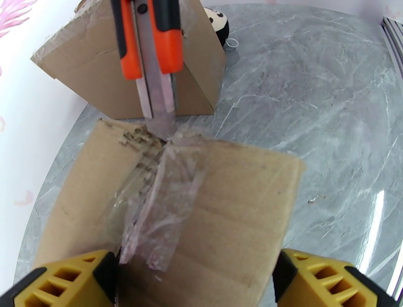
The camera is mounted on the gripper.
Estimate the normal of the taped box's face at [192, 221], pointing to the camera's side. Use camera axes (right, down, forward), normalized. [-0.31, -0.43, -0.85]
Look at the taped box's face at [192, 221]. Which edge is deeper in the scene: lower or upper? Upper.
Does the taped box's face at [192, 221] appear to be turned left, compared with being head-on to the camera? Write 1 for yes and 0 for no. 1
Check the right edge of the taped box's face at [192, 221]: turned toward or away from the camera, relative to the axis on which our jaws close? Toward.
